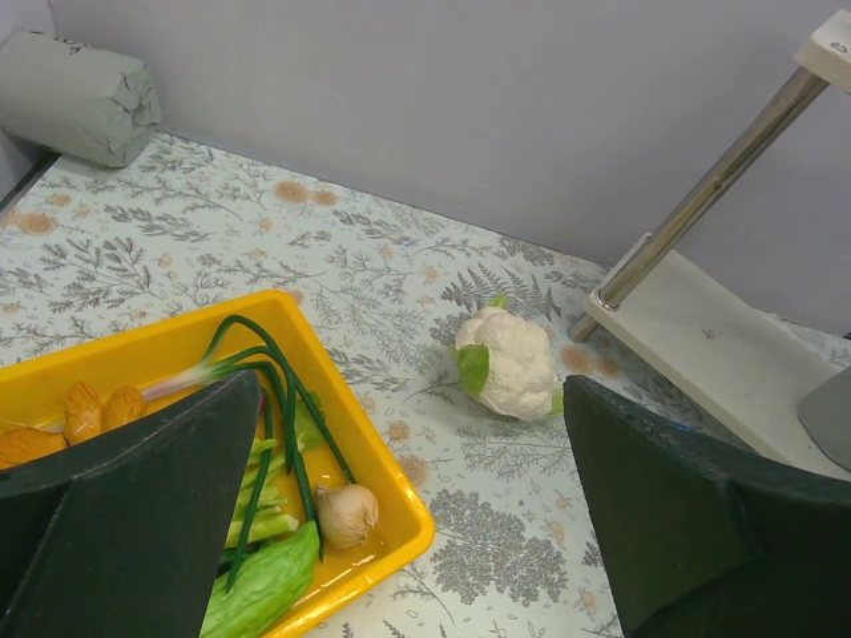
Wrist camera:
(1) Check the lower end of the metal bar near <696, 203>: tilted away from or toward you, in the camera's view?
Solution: Away from me.
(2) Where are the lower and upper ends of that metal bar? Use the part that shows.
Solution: <602, 304> and <816, 75>
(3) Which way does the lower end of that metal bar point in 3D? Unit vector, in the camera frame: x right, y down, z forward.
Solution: x=-0.31, y=0.59, z=0.75
